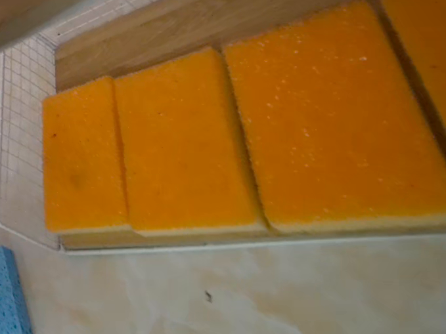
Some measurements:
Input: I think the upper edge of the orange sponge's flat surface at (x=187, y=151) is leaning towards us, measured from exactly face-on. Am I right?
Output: No.
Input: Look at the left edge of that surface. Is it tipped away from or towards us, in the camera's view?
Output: Away.
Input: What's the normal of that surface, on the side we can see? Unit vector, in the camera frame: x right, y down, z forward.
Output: (-0.38, -0.28, -0.88)
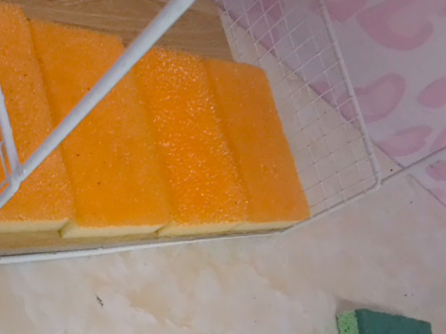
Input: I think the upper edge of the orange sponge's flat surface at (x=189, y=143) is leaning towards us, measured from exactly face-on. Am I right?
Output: No.
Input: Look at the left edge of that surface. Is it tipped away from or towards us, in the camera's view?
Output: Towards.
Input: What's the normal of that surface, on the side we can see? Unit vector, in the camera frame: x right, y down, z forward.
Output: (0.74, -0.43, -0.52)
